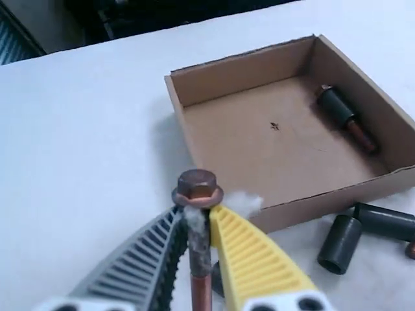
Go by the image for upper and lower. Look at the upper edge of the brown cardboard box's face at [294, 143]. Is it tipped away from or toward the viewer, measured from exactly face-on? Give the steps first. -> Normal (right, down, forward): (-0.15, -0.59, -0.79)
Result: Away from the viewer.
